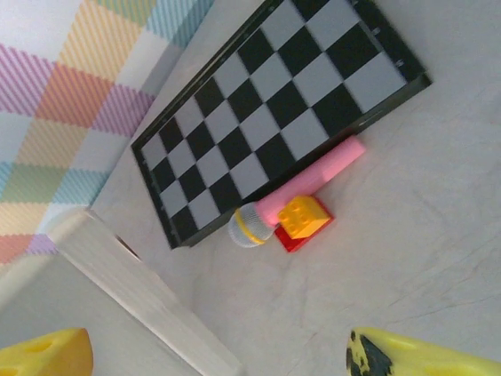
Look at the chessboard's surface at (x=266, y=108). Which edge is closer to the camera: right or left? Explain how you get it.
Normal (right, down, forward): (-0.53, -0.04, -0.85)
Result: the right edge
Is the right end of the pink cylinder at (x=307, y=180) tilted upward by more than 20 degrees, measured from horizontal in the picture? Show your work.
Ends: right (x=361, y=143); left (x=257, y=213)
Result: yes
